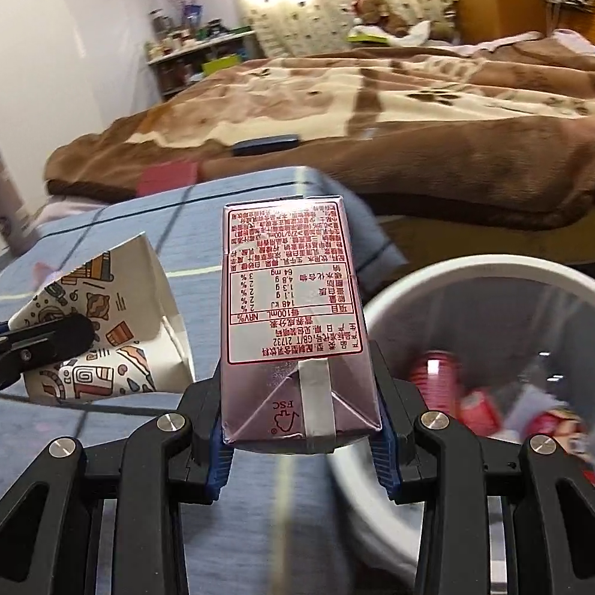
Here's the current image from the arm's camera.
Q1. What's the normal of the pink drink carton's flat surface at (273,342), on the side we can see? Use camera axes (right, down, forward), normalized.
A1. x=-0.08, y=-0.38, z=-0.92

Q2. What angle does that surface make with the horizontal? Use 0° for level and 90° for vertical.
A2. 25°

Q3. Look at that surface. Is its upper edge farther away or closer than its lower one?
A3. farther away

